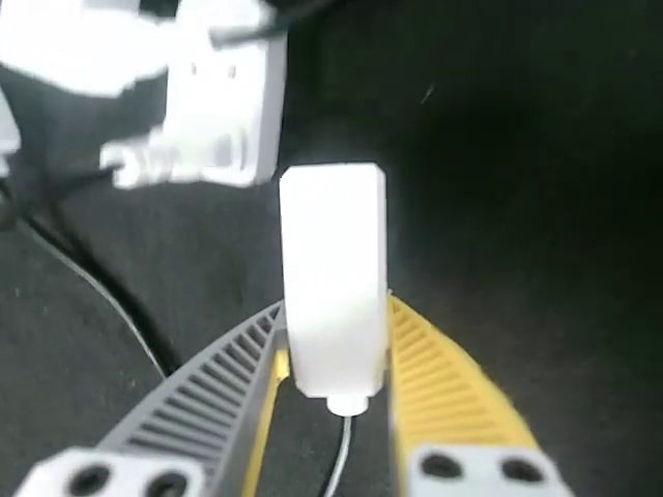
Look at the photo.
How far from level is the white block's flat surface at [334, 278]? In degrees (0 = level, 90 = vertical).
10°
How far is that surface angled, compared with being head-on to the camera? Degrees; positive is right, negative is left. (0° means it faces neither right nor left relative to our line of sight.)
-2
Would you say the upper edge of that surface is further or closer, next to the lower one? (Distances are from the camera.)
closer
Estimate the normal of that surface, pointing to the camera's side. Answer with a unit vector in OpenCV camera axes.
(-0.04, 0.16, -0.99)
